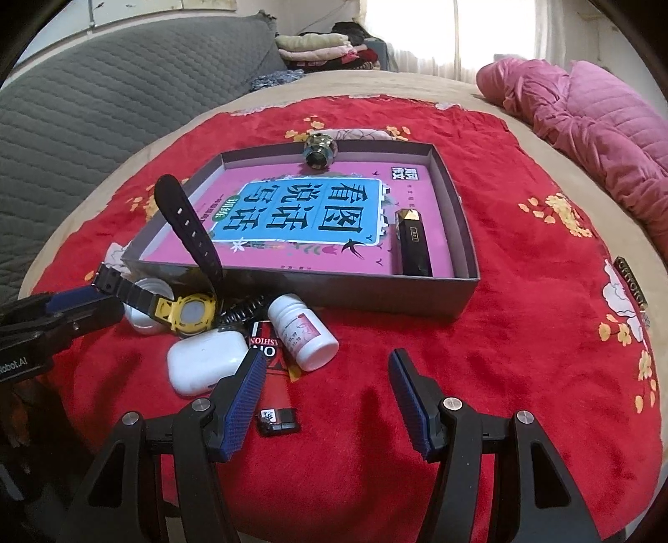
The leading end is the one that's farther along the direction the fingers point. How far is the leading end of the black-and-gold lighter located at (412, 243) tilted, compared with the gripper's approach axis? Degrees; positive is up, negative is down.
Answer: 39
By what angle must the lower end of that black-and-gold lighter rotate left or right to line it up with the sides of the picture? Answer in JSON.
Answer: {"turn": "left", "degrees": 9}
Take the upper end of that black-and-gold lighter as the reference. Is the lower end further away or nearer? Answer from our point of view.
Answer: Nearer
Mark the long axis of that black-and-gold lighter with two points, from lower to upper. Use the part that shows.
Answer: (417, 278) and (406, 208)
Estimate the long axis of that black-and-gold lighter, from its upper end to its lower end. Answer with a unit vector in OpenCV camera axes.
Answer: (-0.10, 0.77, -0.64)
